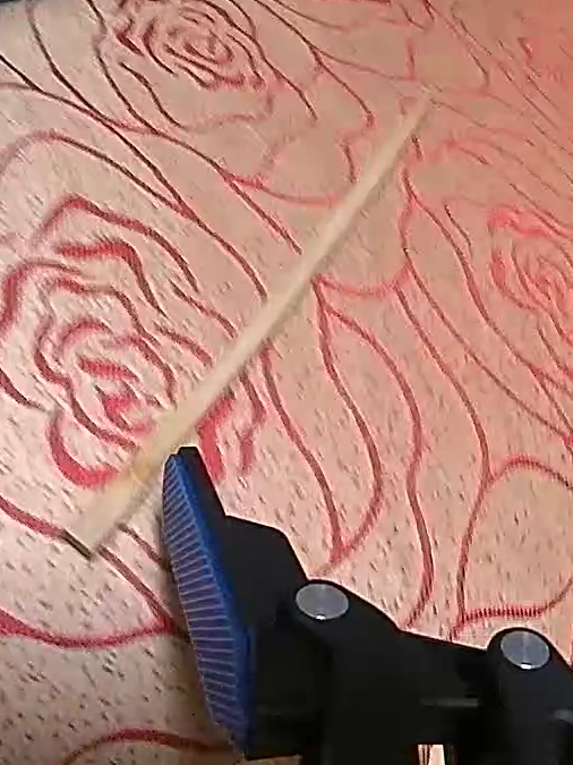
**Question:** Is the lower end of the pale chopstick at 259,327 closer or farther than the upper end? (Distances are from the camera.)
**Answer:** closer

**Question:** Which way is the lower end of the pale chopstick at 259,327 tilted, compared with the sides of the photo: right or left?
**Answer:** left

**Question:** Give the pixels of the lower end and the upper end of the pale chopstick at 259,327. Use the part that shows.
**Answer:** 74,545 and 427,97

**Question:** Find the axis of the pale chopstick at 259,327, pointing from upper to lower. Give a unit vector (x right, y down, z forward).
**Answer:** x=-0.50, y=0.68, z=-0.54

